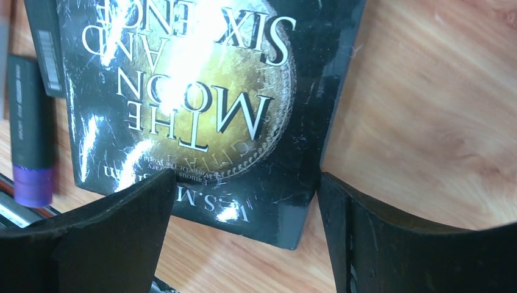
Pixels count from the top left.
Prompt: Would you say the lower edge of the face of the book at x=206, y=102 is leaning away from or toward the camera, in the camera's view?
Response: away

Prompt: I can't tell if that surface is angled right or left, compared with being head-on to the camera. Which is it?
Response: left

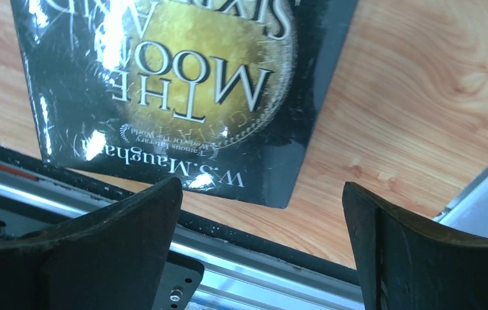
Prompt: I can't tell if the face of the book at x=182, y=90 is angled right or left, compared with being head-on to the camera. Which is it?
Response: left

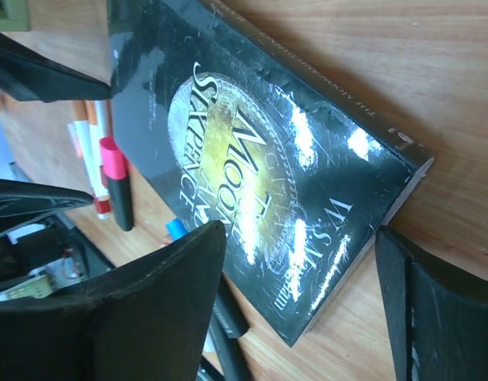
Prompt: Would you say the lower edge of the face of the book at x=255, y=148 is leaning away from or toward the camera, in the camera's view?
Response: away

